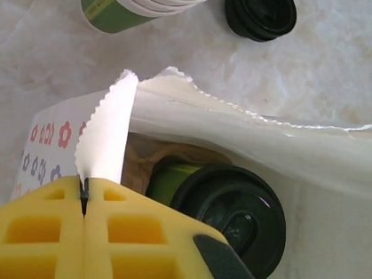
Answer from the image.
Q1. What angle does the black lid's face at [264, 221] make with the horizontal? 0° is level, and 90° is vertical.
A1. 12°

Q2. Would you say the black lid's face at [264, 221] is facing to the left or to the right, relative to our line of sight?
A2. right

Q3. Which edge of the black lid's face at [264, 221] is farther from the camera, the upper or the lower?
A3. lower

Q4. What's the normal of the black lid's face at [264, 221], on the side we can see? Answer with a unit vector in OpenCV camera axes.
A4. (0.42, 0.13, -0.90)

